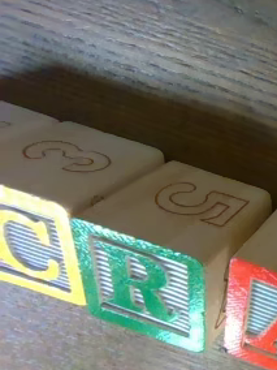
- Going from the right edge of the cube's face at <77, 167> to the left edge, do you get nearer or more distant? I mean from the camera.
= more distant
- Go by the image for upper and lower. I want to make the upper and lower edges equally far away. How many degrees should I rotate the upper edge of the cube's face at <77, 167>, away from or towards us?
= turn it towards us by 58 degrees
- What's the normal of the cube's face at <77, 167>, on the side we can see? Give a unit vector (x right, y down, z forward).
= [-0.07, -0.83, -0.56]
